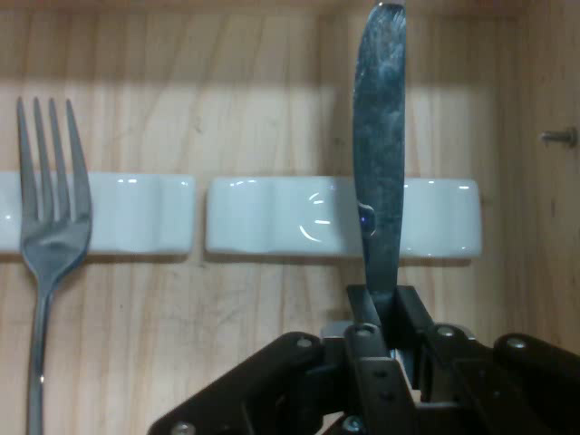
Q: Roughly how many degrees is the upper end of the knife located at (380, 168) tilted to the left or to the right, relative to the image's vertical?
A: 0°
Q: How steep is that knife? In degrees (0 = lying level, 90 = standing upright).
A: 12°
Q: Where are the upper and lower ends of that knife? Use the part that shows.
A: (380, 3) and (382, 324)
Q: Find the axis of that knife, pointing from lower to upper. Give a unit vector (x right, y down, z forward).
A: x=-0.01, y=-1.00, z=-0.04
